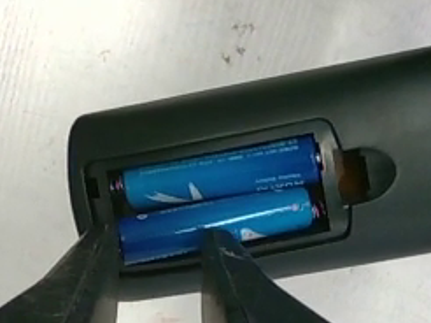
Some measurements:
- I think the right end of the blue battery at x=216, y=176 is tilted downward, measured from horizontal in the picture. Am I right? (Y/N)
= N
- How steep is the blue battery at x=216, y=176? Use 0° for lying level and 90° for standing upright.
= 11°.
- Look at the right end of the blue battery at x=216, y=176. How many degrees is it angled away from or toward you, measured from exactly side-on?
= Toward me by 5°.
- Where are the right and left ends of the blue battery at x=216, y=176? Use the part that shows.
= x=320, y=158 and x=114, y=193
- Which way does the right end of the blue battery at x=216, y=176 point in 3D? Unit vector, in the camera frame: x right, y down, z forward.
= x=0.98, y=-0.17, z=-0.09
